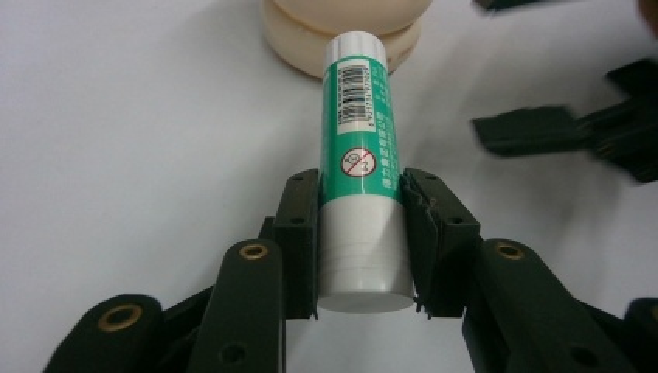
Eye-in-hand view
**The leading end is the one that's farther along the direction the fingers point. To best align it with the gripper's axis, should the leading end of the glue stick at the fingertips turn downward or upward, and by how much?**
turn it 44 deg down

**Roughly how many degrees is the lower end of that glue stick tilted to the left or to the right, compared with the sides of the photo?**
3 deg right

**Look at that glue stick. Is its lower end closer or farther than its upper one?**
closer

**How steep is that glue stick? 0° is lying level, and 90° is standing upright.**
1 deg

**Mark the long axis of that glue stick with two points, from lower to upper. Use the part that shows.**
(365, 313) and (353, 31)

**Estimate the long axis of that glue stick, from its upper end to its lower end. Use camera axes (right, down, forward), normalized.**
x=-0.01, y=0.88, z=-0.48

